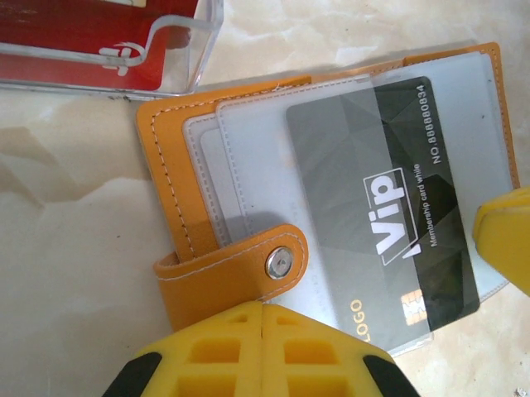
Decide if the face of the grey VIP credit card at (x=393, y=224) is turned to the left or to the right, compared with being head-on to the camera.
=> right
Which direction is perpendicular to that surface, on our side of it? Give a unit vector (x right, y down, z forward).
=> x=0.30, y=-0.01, z=-0.96
